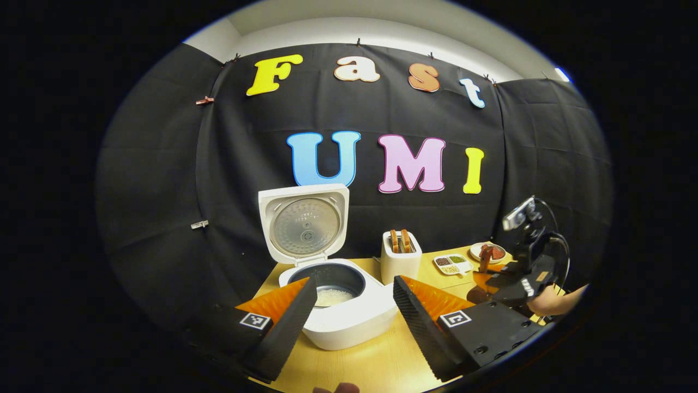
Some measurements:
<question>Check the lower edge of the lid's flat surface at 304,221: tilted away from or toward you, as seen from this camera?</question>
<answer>away</answer>
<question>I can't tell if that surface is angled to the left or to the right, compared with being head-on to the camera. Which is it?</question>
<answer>right</answer>
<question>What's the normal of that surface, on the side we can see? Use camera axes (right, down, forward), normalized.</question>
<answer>(0.51, 0.35, -0.79)</answer>
